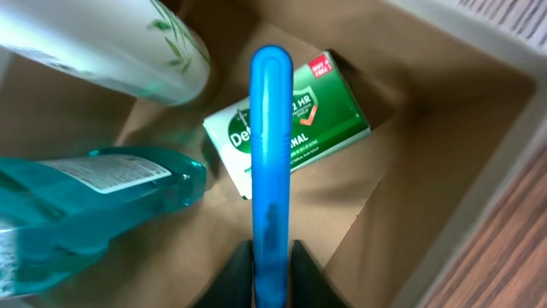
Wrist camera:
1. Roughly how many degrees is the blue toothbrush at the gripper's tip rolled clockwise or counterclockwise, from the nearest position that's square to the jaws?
0°
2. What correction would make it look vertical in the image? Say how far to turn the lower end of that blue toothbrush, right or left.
0°
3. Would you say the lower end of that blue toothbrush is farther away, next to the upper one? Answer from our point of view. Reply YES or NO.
YES
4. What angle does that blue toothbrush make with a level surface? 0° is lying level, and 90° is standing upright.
11°
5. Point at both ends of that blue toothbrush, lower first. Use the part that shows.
(270, 307) and (270, 45)
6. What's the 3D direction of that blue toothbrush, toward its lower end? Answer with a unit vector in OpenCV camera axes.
(0.00, 0.96, 0.28)
